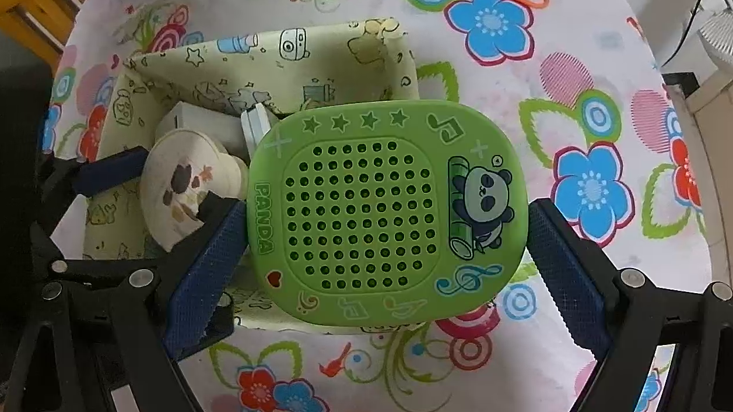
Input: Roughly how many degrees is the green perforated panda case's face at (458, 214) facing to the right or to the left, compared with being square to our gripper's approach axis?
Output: Left by 2 deg.
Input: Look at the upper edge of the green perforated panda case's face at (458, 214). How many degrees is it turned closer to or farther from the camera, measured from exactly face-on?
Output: Closer by 1 deg.
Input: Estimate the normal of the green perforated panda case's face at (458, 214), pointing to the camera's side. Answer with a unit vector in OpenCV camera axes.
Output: x=-0.08, y=0.00, z=-1.00
